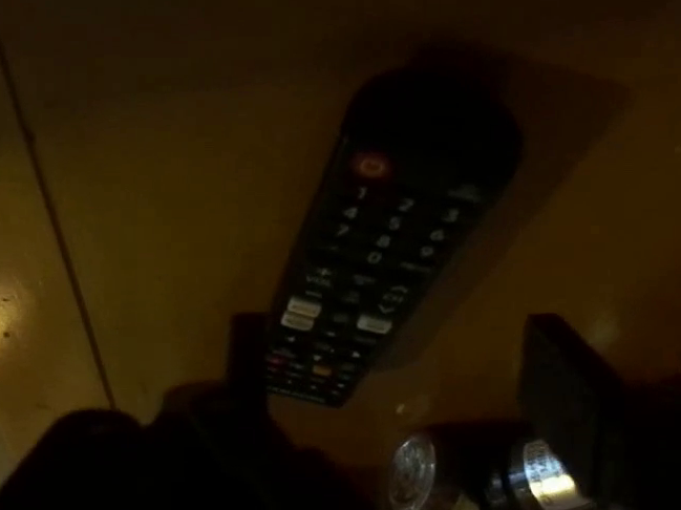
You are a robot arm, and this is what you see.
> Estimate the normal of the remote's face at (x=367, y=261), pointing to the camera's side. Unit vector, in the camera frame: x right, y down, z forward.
x=-0.11, y=0.82, z=-0.56
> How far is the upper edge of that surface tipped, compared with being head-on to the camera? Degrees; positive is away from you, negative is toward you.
-56
